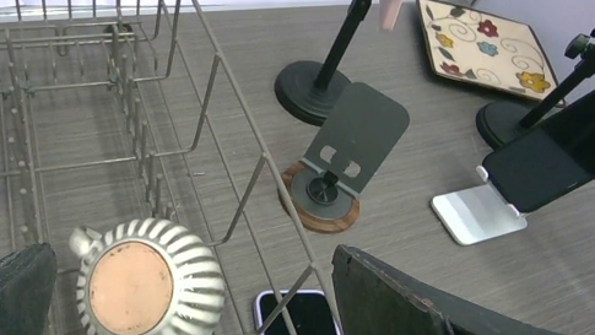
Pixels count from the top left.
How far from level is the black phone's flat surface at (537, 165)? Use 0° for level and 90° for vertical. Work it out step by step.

Normal (right, down, forward): [-0.40, -0.08, -0.91]
Up: [0.33, -0.61, -0.72]
Result: 55°

